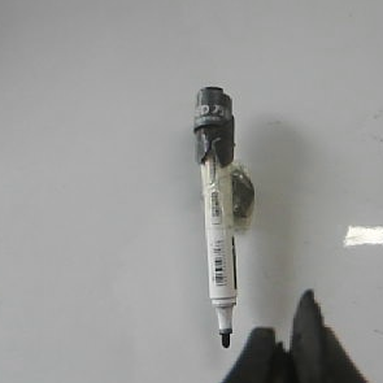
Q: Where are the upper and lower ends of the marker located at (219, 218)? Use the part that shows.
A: (213, 87) and (225, 347)
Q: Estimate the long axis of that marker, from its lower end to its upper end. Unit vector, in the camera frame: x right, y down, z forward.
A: x=-0.04, y=-0.99, z=0.10
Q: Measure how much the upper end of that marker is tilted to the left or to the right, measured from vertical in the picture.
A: left by 3 deg
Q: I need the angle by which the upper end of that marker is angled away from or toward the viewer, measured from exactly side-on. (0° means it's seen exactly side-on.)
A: away by 4 deg
